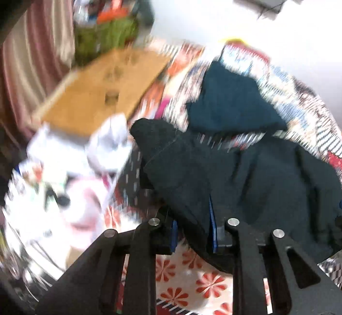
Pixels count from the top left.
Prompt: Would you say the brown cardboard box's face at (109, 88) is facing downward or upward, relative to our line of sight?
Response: Up.

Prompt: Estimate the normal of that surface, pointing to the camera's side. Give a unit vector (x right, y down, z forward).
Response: [0.09, -0.48, -0.87]

